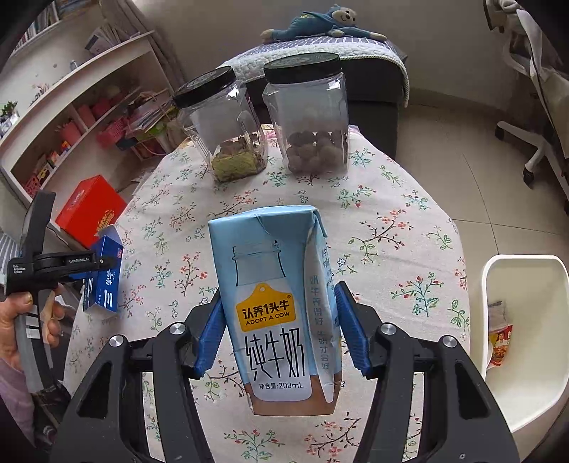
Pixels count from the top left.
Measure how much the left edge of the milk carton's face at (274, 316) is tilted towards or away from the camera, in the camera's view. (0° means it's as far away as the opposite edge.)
Away by 5 deg
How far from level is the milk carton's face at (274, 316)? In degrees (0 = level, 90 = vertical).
27 deg
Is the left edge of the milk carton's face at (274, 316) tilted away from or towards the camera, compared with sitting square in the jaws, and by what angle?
Away by 3 deg
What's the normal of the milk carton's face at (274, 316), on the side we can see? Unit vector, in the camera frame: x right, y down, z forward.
x=-0.04, y=-0.17, z=-0.98
